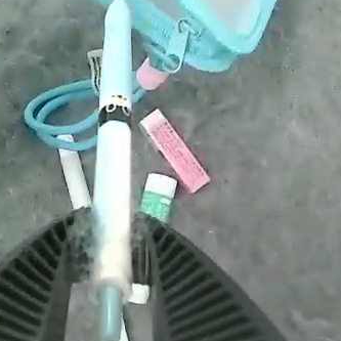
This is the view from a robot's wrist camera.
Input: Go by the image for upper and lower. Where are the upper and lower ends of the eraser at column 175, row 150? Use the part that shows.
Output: column 149, row 113 and column 200, row 187
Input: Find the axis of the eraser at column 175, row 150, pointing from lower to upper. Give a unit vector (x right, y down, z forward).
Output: [-0.56, -0.82, -0.10]
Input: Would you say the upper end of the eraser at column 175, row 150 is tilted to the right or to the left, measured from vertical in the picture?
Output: to the left
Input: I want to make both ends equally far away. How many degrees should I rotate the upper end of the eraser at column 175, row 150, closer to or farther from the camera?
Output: turn it farther from the camera by 4°
